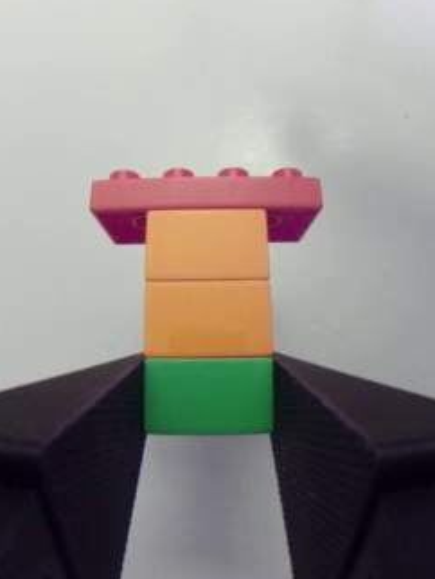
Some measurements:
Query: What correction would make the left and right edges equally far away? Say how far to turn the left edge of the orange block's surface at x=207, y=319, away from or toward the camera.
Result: Turn it toward the camera by 1 deg
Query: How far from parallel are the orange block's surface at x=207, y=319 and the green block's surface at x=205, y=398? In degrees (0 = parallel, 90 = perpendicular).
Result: 1 deg
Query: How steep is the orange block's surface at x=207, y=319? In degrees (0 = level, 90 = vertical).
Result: 7 deg
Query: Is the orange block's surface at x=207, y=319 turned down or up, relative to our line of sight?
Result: Up
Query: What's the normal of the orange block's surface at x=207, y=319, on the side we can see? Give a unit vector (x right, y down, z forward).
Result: (0.01, -0.21, -0.98)
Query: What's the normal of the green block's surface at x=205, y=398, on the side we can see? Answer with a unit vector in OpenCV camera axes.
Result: (0.00, -0.19, -0.98)
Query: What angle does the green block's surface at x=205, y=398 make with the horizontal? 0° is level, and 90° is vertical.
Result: 7 deg
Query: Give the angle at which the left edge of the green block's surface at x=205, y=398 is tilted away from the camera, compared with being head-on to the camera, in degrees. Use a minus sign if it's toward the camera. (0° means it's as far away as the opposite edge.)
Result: 1
